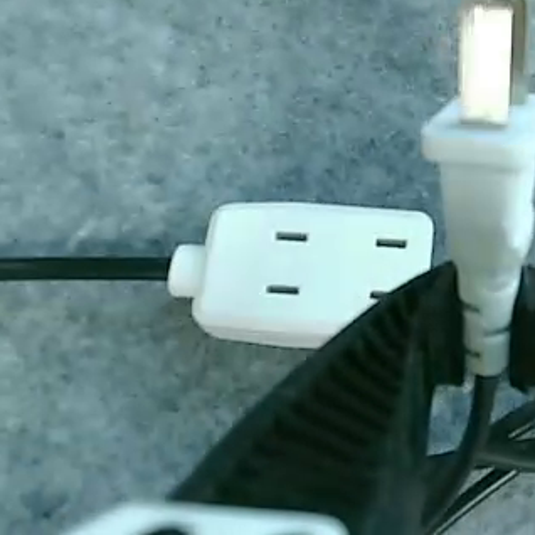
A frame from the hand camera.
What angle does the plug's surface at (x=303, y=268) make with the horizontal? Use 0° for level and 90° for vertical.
1°

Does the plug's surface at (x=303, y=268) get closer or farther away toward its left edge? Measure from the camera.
farther away

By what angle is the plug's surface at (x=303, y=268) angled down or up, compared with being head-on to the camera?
13° up

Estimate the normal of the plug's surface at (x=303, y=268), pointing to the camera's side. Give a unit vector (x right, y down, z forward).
[-0.21, -0.23, -0.95]

